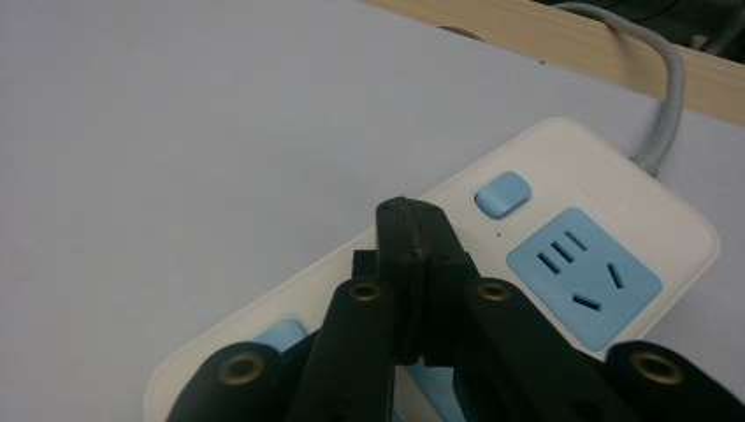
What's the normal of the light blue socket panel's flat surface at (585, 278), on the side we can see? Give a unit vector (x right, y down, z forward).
[0.04, -0.51, -0.86]
